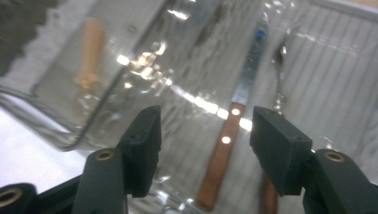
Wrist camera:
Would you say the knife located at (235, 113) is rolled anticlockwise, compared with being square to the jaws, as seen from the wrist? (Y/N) N
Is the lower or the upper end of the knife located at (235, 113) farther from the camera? The upper end
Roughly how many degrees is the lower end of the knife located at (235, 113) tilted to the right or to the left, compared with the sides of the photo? To the left by 19°
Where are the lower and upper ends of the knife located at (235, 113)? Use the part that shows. (202, 209) and (269, 13)
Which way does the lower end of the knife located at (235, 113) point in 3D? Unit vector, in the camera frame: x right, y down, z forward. [-0.37, 0.89, -0.27]
